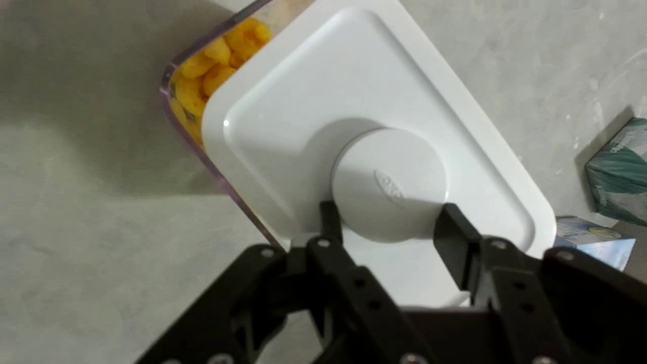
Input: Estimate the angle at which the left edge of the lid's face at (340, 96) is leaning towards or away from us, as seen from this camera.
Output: Towards by 6°.
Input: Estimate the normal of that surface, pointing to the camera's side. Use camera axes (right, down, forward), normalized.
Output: [0.06, 0.21, -0.98]
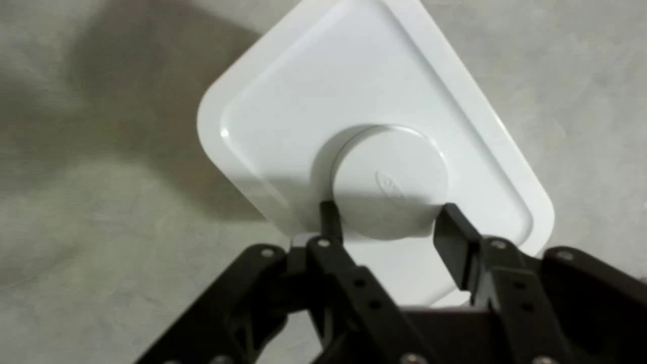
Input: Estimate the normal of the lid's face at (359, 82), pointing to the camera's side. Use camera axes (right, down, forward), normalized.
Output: [0.05, 0.31, -0.95]
